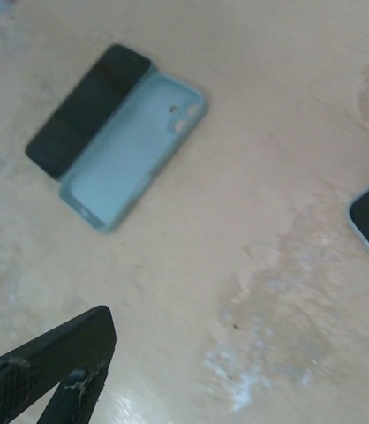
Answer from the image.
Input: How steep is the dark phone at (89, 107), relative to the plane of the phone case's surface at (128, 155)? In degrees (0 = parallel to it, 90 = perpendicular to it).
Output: 1°
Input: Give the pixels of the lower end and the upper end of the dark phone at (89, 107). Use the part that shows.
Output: (38, 168) and (138, 50)
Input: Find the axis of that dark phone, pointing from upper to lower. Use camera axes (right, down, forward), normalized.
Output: [-0.60, 0.80, 0.05]
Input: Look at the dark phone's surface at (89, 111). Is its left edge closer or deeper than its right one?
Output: deeper
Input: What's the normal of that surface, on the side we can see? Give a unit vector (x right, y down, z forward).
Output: [-0.48, -0.31, -0.82]
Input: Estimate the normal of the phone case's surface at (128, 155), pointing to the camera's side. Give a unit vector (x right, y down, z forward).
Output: [-0.45, -0.31, -0.84]
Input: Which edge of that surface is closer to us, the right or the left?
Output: right
